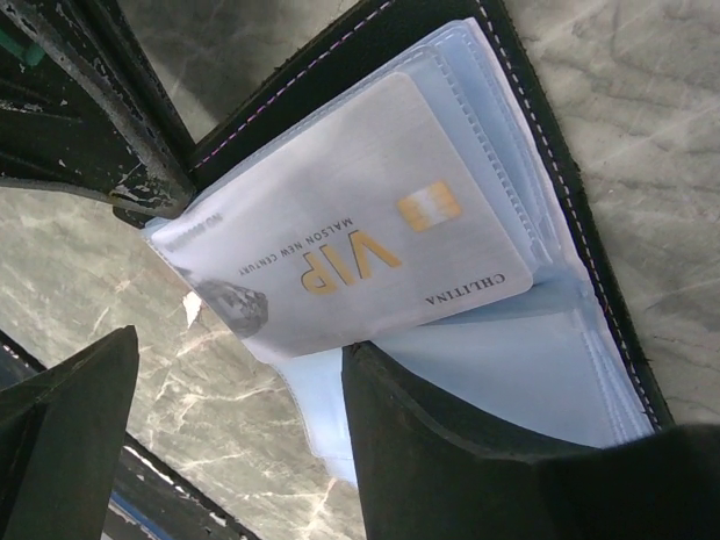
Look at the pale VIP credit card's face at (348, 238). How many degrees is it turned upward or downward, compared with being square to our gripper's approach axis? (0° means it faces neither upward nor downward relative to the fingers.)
7 deg upward
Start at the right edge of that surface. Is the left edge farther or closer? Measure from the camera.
Farther
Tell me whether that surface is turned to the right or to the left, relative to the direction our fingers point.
To the left
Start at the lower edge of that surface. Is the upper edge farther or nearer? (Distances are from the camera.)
Nearer
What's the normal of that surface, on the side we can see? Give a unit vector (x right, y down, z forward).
[-0.24, 0.62, -0.74]
